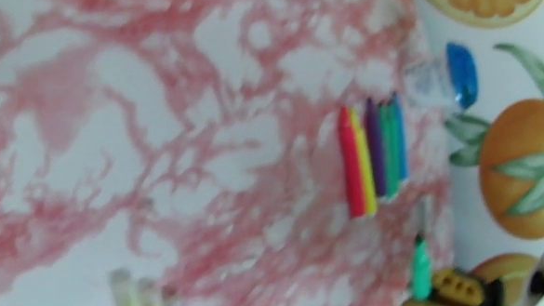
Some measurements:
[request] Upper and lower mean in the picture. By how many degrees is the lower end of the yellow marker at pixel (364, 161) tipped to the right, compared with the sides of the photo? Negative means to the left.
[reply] 10
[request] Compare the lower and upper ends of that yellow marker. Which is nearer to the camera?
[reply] upper
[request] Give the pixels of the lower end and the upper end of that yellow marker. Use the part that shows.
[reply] (372, 215) and (354, 108)
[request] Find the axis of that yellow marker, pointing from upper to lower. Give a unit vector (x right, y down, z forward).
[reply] [0.21, 0.97, 0.07]
